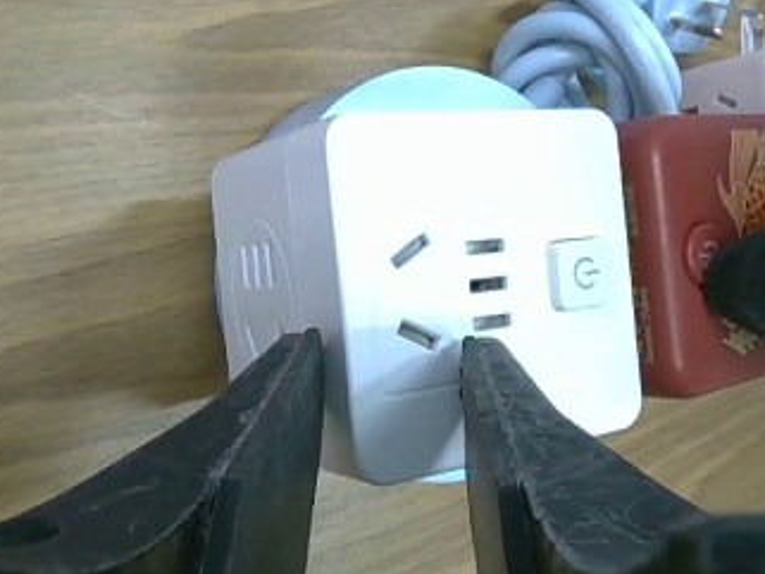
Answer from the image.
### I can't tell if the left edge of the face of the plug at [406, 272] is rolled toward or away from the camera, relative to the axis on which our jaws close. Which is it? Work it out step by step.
Normal (right, down, forward): [0.44, 0.01, -0.90]
Line between the fingertips: [1.00, -0.01, -0.05]
Result: Toward.

